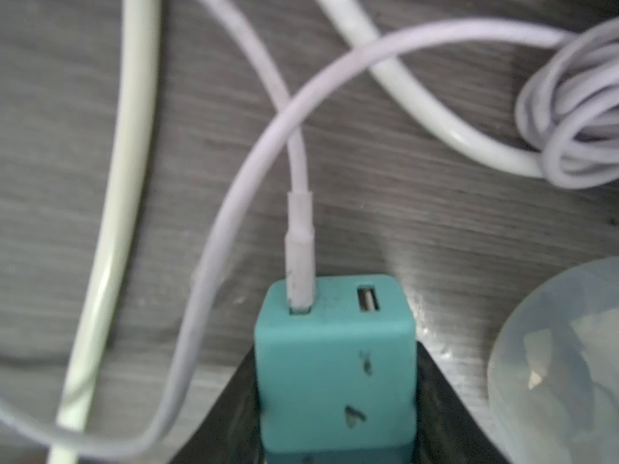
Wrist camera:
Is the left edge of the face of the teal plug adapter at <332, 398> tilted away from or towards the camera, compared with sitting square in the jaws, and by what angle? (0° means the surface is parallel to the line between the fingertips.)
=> 0 degrees
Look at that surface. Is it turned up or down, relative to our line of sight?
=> down
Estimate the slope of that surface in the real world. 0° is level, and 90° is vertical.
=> 12 degrees
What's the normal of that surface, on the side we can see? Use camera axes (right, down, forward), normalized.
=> [-0.07, 0.20, -0.98]
